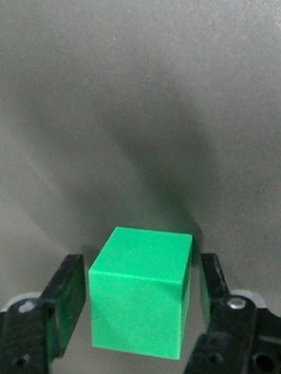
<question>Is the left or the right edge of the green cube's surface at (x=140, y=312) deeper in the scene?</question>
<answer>Left.</answer>
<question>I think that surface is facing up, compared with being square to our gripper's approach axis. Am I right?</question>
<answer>No.</answer>
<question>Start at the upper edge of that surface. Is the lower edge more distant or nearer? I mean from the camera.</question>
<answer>More distant.</answer>
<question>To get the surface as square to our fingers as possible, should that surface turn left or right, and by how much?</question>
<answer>Turn it right by 9 deg.</answer>
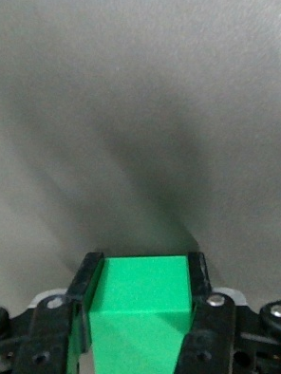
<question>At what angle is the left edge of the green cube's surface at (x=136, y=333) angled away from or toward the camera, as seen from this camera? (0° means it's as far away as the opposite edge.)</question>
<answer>Away by 6 deg.</answer>
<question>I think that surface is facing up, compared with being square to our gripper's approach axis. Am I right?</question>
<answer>No.</answer>
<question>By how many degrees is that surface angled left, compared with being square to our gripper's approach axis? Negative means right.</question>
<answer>1</answer>
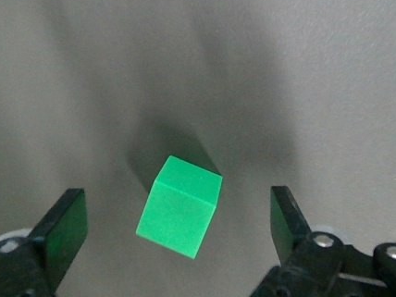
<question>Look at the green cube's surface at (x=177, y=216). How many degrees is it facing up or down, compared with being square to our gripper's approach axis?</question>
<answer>Down by 2 deg.</answer>
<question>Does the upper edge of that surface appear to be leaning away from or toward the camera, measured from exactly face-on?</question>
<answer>Toward.</answer>
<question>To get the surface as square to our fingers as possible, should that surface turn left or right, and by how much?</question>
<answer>Turn it right by 9 deg.</answer>
